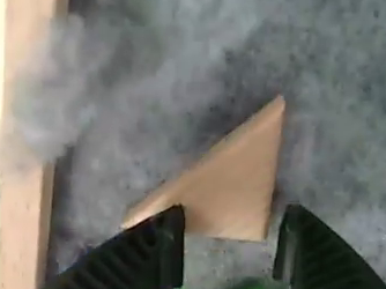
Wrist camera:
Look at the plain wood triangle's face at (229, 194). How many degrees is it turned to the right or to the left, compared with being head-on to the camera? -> 3 deg left
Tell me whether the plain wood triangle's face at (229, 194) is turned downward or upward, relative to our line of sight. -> Down
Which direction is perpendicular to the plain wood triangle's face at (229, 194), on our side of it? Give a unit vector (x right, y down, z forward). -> x=-0.11, y=0.43, z=-0.90
